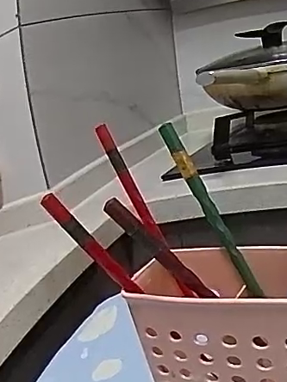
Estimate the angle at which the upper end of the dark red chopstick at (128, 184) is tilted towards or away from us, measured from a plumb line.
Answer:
away by 16 degrees
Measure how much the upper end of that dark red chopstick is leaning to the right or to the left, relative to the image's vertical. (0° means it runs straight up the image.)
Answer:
left by 27 degrees
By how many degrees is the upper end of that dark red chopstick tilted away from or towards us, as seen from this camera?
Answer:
away by 4 degrees
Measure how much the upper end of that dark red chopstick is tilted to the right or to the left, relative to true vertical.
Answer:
left by 15 degrees
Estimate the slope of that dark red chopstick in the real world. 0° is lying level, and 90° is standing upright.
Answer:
68 degrees
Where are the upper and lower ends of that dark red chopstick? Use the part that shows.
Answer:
(99, 125) and (160, 242)
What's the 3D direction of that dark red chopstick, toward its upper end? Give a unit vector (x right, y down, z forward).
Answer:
[-0.49, -0.87, 0.04]
